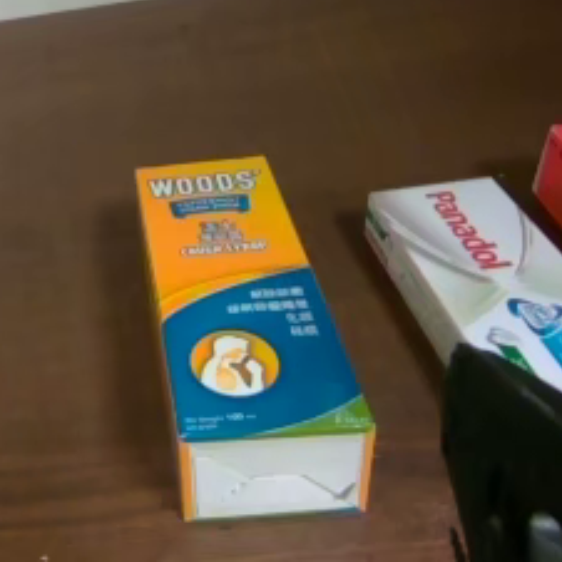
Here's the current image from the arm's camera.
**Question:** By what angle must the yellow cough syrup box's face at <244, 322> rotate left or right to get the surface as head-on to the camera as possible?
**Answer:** Turn it 2° left

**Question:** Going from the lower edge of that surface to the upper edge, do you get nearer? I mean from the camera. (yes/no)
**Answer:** No

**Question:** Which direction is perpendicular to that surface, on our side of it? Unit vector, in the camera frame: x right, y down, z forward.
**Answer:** [0.04, -0.74, -0.67]

